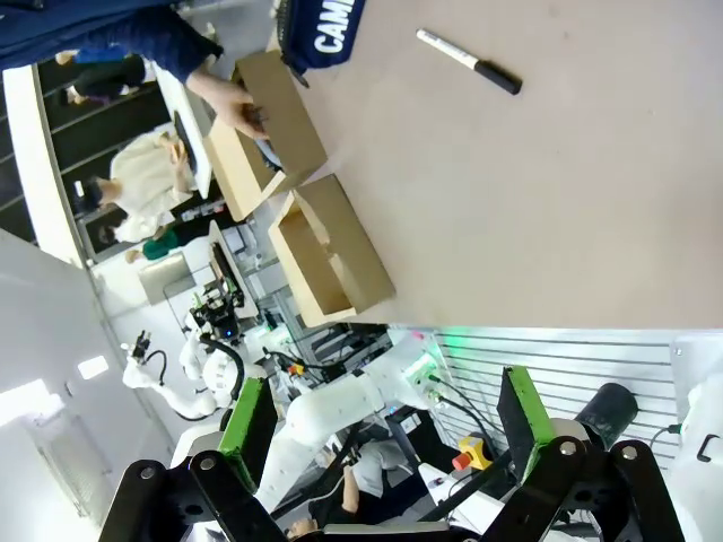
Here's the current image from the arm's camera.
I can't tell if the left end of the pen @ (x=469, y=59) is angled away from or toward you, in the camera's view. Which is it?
away from me
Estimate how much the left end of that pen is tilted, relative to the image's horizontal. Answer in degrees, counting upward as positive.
29
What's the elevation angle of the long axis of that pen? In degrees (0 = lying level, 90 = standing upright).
3 deg
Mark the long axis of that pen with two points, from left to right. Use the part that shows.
(x=416, y=31) and (x=521, y=90)
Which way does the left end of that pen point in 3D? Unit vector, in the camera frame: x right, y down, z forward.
(-0.53, -0.68, 0.50)
